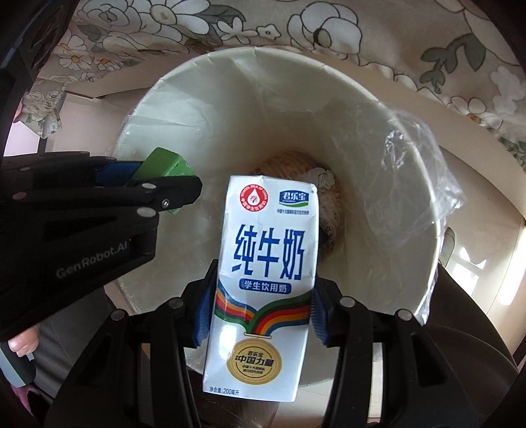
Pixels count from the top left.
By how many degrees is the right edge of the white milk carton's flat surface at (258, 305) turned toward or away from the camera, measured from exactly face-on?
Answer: Toward by 4°
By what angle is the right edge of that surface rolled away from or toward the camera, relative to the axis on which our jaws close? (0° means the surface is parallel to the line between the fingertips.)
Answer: Toward by 4°
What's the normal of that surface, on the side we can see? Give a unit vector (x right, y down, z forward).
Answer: (-0.05, -0.31, -0.95)
